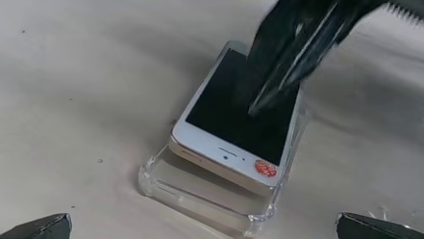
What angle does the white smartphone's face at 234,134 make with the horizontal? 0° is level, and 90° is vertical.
1°

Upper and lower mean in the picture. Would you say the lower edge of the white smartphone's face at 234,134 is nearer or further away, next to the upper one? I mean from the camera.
nearer

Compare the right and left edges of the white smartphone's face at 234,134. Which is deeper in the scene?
right

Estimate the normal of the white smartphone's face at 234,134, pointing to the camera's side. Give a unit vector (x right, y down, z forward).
(0.30, -0.78, -0.55)

